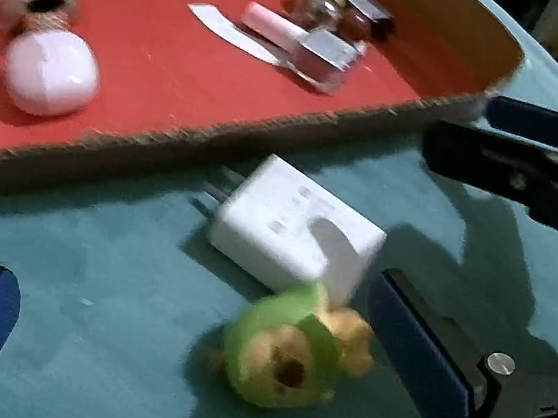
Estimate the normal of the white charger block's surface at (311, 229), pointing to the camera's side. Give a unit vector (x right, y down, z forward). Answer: (0.29, -0.54, -0.79)
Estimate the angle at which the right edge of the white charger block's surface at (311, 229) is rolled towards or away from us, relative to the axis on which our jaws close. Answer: 6 degrees away from us
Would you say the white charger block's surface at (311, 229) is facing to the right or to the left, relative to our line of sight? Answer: to the right
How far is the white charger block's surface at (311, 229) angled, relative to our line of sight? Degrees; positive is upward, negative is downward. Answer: 32
